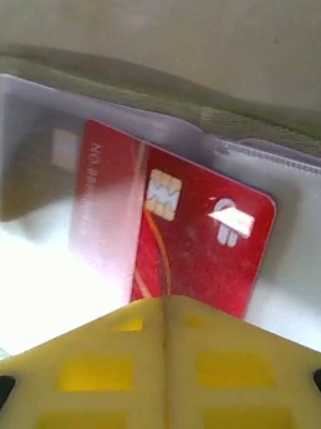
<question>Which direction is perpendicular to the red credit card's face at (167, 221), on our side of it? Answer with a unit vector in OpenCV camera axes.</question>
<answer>x=-0.57, y=0.33, z=-0.75</answer>
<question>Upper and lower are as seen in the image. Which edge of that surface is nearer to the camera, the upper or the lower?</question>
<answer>The upper edge</answer>
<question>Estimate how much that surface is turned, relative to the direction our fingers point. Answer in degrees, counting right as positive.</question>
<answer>-36</answer>
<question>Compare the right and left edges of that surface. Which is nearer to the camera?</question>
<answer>The right edge</answer>
